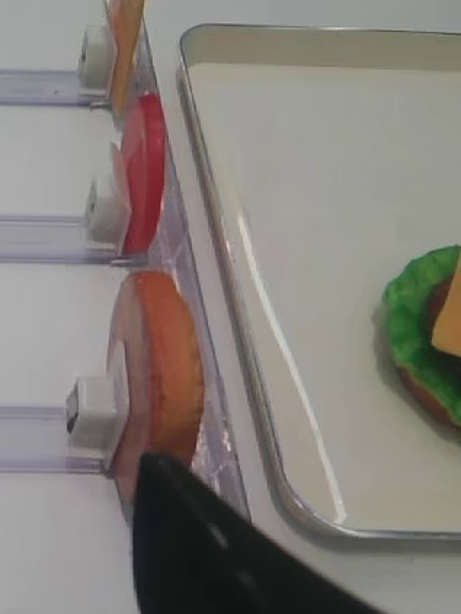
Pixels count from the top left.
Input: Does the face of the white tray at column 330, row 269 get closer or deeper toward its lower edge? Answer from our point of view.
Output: Closer.
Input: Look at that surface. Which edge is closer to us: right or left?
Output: Left.
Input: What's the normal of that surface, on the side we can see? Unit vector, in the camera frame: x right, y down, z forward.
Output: (0.26, -0.58, -0.77)
